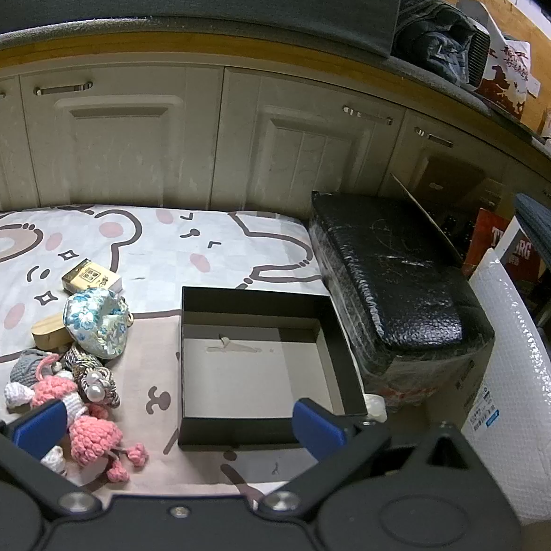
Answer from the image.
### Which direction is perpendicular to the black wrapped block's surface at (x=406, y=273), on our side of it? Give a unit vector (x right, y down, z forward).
x=0.16, y=-0.69, z=-0.71

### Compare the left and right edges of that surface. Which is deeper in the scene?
right

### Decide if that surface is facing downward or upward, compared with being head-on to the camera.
up

